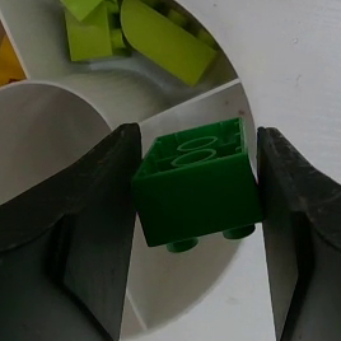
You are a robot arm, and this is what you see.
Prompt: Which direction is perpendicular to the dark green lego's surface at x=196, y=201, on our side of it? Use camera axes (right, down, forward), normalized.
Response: x=-0.13, y=0.26, z=-0.96

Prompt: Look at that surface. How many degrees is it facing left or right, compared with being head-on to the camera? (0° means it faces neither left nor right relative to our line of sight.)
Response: 5 degrees left

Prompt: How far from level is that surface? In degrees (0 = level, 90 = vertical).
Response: 3 degrees

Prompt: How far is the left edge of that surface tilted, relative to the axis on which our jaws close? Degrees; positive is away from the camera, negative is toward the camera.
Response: 2

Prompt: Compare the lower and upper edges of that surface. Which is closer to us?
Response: upper

